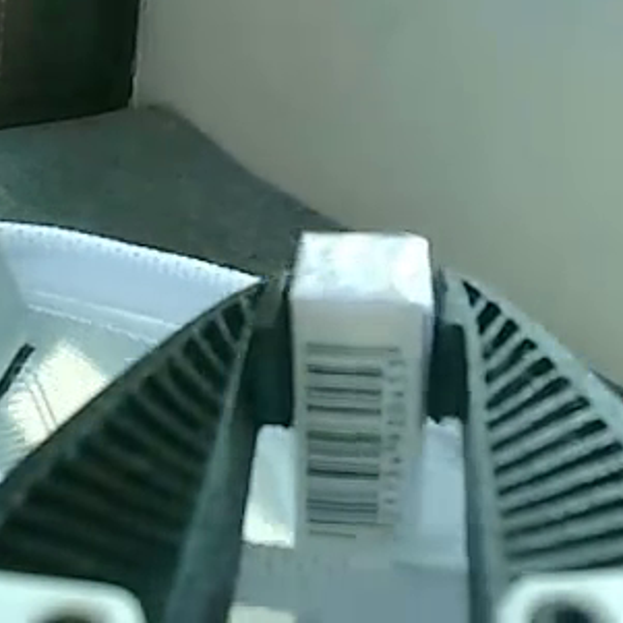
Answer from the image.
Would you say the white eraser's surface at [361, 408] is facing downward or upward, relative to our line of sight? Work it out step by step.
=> Normal (right, down, forward): (-0.14, 0.46, -0.88)
Result: Down
